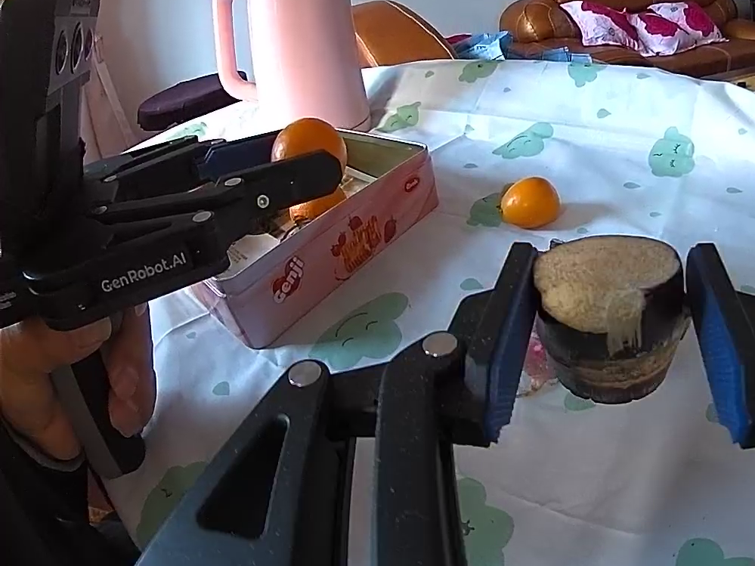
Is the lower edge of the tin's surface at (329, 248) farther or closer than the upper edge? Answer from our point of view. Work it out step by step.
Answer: Normal (right, down, forward): [0.69, 0.23, -0.68]
Result: farther
